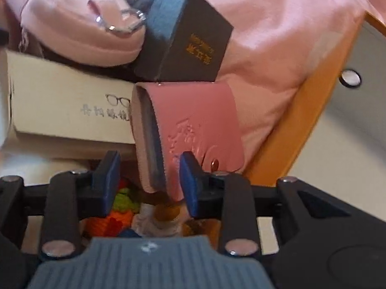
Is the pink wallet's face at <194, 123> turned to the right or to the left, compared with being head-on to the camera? To the right
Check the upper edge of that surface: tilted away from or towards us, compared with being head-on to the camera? Away from us
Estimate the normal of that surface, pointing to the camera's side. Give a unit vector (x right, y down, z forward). x=0.76, y=-0.14, z=-0.64
